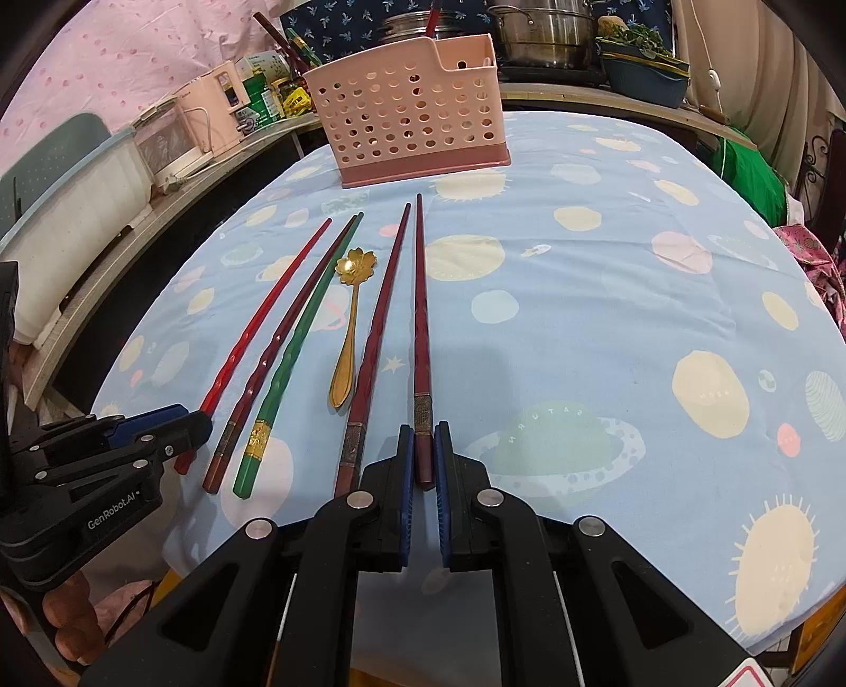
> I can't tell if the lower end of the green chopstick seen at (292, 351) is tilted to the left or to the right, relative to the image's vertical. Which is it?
Left.
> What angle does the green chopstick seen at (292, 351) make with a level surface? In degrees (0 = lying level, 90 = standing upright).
1 degree.
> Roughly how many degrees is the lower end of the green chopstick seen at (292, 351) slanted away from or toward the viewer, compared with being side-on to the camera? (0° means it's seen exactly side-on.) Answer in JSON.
{"direction": "toward", "degrees": 40}
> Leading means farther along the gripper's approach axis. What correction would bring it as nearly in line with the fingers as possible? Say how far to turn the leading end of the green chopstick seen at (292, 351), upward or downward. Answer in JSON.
{"turn": "down", "degrees": 38}
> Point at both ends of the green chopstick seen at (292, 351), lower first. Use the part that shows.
(240, 497) and (362, 212)
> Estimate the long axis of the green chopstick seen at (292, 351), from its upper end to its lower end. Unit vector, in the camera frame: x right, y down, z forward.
[-0.12, 0.77, -0.63]
